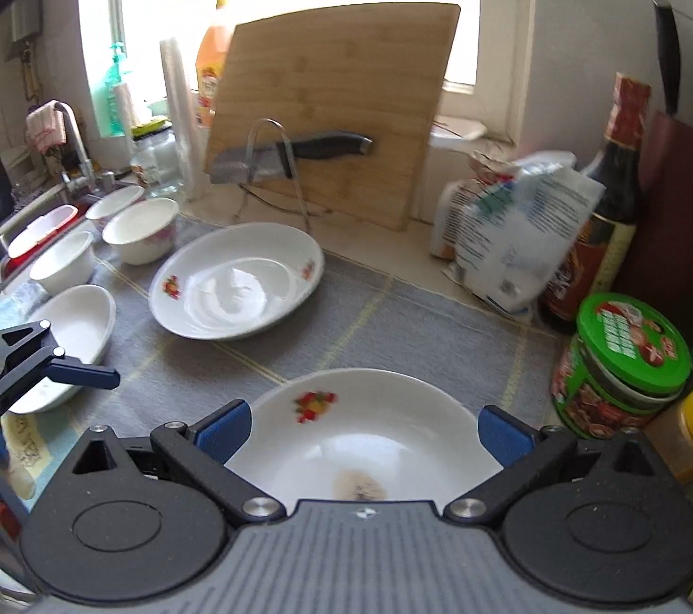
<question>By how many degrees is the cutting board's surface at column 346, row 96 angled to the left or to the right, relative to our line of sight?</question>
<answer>37° left.</answer>
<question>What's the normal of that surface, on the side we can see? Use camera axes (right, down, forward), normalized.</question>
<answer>[-0.58, 0.24, -0.78]</answer>
